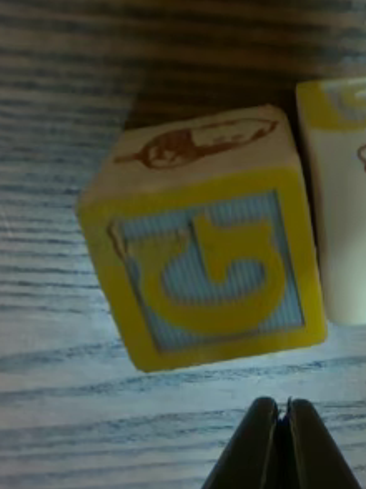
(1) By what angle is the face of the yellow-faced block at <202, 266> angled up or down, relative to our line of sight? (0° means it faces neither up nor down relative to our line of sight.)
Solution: 30 deg down
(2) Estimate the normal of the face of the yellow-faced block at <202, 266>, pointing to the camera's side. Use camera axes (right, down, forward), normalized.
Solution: [-0.09, 0.46, -0.89]
